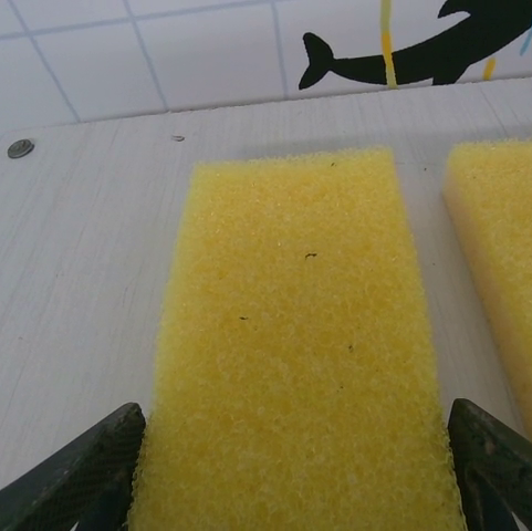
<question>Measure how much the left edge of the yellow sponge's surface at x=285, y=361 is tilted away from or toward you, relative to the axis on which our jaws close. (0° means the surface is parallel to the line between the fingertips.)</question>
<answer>3° away.</answer>
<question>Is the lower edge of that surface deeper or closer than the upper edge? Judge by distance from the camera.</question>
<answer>Closer.</answer>
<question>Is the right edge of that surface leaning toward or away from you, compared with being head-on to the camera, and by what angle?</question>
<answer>4° toward.</answer>
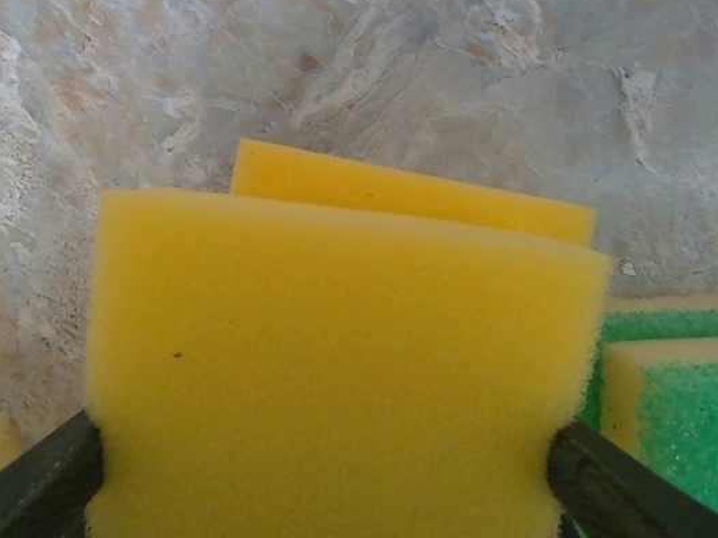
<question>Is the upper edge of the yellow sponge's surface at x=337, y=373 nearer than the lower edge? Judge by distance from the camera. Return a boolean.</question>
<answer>True</answer>
